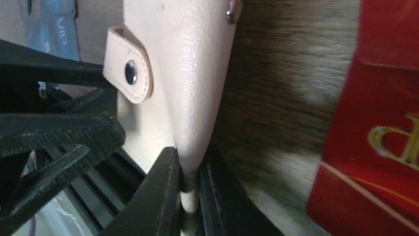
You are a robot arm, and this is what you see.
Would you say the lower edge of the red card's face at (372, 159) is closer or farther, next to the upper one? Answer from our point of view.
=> Farther
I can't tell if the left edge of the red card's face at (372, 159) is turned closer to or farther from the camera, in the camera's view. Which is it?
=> Farther
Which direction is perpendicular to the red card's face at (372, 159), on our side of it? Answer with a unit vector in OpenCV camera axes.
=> [-0.70, 0.26, -0.67]
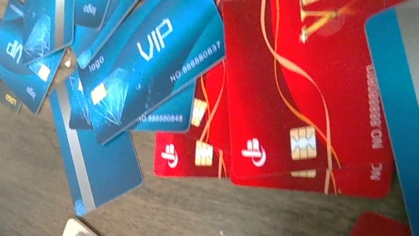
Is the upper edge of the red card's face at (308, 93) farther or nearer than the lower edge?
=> Farther
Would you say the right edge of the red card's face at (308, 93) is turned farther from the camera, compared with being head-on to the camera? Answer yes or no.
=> No
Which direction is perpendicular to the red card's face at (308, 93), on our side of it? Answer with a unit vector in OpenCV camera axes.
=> [-0.44, -0.22, -0.87]
